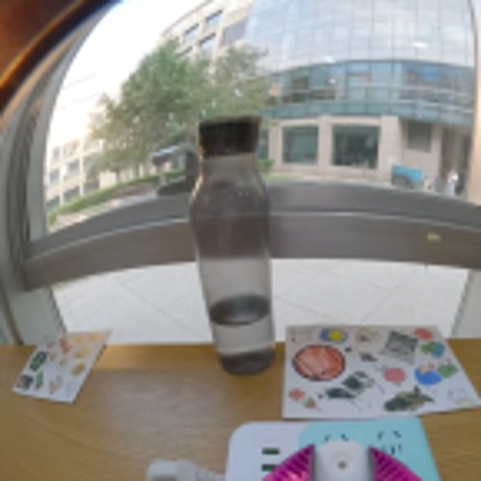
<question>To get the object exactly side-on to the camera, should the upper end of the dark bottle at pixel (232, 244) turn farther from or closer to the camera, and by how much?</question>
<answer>Turn it farther from the camera by 17°</answer>
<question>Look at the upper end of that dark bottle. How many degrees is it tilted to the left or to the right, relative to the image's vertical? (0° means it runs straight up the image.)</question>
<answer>Left by 4°</answer>
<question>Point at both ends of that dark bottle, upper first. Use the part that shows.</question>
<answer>(230, 118) and (249, 373)</answer>
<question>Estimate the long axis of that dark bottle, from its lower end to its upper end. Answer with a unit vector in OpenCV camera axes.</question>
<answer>(-0.09, -0.97, -0.23)</answer>
